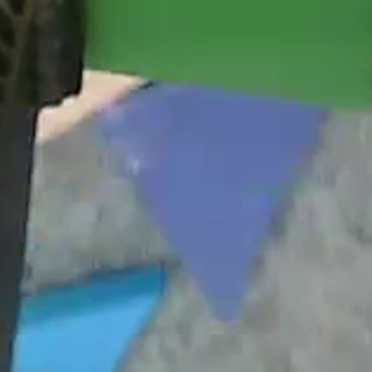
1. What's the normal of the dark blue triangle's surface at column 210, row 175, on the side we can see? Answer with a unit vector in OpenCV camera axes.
[-0.01, 0.65, -0.76]
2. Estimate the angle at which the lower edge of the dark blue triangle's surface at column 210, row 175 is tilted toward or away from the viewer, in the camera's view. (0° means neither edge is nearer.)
away from the viewer by 40°
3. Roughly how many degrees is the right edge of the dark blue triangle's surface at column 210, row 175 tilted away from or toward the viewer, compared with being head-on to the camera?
away from the viewer by 1°
